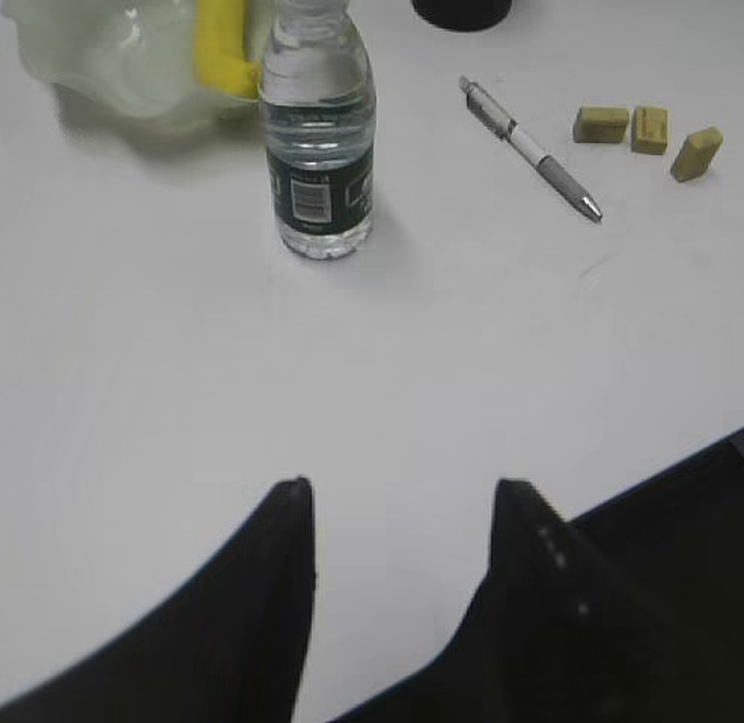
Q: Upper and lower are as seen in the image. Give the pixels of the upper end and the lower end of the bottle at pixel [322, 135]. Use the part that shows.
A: [319, 0] and [324, 258]
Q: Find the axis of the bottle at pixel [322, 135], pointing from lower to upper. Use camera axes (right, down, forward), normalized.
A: [0.04, -0.60, -0.80]
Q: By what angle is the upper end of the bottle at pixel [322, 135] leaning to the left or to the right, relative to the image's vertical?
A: Left by 1 degree
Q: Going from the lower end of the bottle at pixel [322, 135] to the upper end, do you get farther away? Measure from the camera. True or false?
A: False
